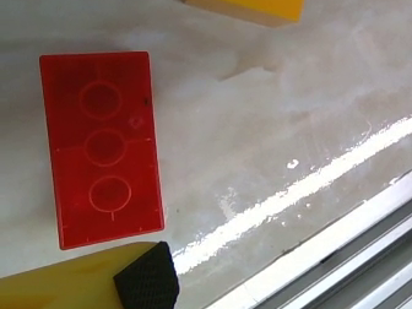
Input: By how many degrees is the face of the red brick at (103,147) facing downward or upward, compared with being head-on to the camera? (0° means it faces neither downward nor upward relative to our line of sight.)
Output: down by 8°
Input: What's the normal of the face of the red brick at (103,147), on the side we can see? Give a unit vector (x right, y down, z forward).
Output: (0.15, 0.16, -0.98)
